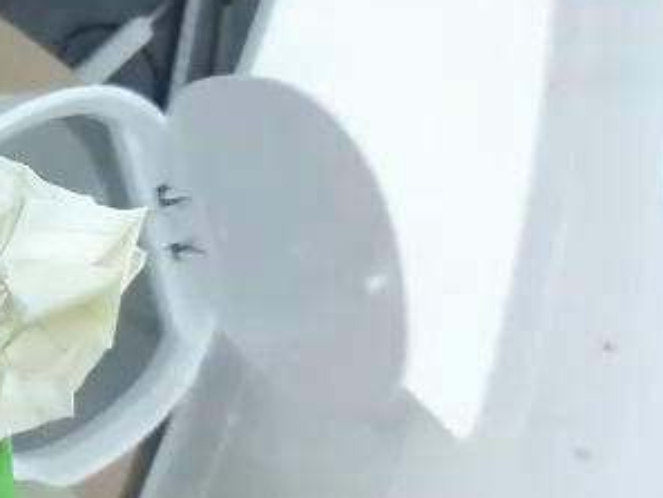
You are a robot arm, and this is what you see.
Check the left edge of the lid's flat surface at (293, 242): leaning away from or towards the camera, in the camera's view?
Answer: away
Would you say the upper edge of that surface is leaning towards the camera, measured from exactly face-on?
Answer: yes
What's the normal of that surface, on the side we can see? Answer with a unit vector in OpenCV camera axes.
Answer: (-0.70, 0.40, -0.59)
